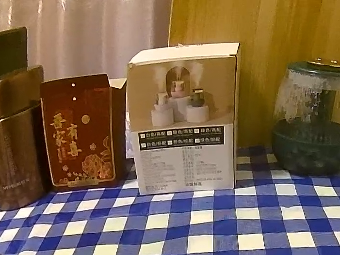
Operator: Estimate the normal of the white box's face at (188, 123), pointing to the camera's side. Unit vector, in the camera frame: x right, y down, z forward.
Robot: [-0.18, 0.30, -0.94]
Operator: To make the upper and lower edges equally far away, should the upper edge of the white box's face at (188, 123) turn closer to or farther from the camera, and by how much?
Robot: turn it 17 degrees farther from the camera
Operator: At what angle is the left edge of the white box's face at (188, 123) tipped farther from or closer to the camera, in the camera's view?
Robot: 8 degrees farther
